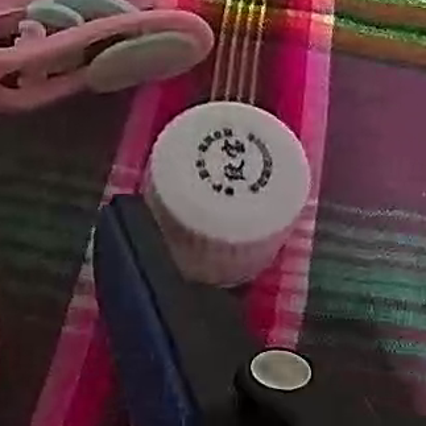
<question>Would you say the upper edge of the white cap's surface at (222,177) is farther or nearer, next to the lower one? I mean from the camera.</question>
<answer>Farther</answer>
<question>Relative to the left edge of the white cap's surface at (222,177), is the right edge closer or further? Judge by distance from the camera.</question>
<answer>Further</answer>
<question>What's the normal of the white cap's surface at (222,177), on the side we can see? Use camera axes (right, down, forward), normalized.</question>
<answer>[0.15, -0.45, -0.88]</answer>
